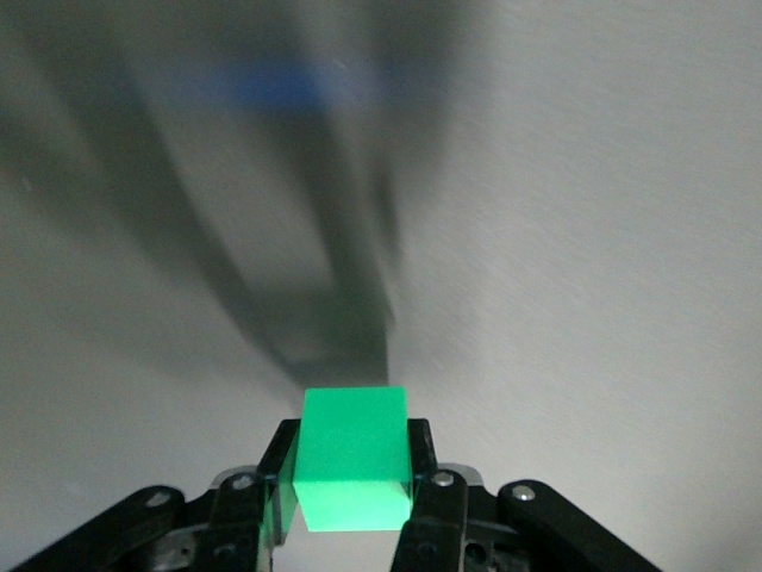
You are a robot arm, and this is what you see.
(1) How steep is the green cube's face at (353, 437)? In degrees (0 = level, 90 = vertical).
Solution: 87 degrees.
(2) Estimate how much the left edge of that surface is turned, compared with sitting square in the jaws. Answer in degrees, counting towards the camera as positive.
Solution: 0
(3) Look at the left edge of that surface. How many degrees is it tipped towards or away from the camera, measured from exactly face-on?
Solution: Away by 4 degrees.
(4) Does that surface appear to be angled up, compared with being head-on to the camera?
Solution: Yes.
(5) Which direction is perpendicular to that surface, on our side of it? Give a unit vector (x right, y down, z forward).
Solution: [-0.01, -0.79, -0.61]
